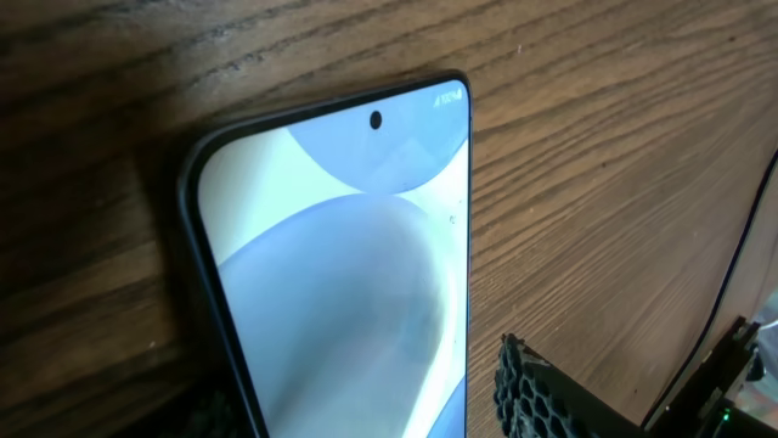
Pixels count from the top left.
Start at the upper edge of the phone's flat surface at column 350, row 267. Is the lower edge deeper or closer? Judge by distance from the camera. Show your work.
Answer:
Normal (right, down, forward): [0.61, 0.25, -0.75]
Result: Deeper
